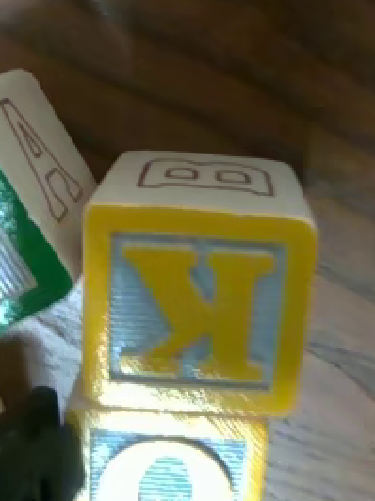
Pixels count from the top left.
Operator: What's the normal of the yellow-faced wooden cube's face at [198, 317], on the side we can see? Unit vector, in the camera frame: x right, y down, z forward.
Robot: x=-0.05, y=0.37, z=-0.93
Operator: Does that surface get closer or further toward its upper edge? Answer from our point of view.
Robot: closer
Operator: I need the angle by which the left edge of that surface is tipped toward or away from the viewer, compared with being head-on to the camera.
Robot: 2 degrees away
